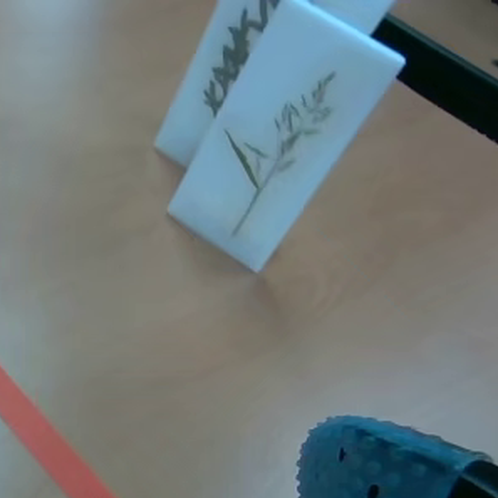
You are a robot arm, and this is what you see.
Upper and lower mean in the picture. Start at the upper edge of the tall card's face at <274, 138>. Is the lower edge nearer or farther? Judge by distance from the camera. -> Farther
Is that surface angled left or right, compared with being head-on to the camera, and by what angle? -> Left by 22°
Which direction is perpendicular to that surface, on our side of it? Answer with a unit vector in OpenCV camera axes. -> (-0.39, 0.37, -0.85)
